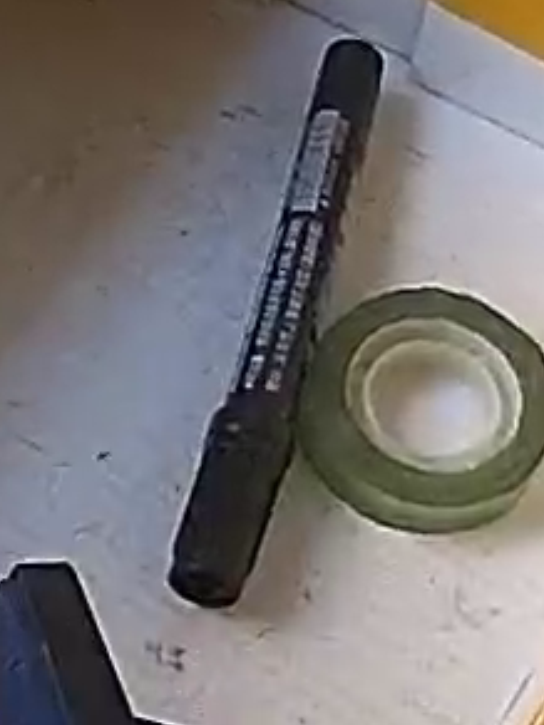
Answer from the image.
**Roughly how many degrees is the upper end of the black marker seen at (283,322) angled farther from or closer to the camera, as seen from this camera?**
Farther from the camera by 38°.

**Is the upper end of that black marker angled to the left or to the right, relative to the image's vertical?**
To the right.

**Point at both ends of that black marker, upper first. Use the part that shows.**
(355,38) and (198,604)

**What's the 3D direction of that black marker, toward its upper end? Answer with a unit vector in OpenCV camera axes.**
x=0.22, y=-0.79, z=0.57

